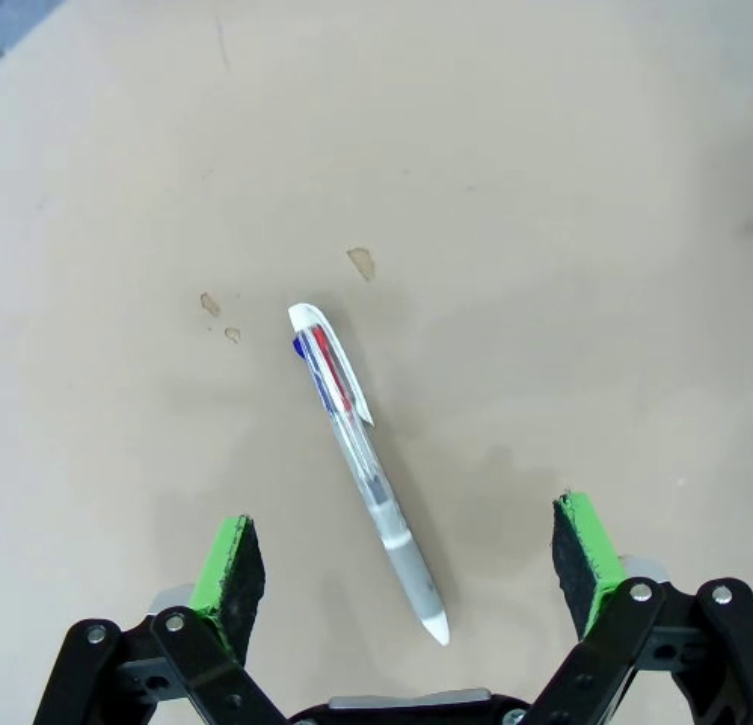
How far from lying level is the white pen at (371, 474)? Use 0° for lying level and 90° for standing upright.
1 degree

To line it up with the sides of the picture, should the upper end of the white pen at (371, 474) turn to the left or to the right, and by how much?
turn it 22 degrees right

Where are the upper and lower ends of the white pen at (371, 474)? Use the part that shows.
(302, 301) and (443, 645)

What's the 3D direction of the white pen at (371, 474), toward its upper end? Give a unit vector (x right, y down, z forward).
[-0.36, -0.93, -0.06]

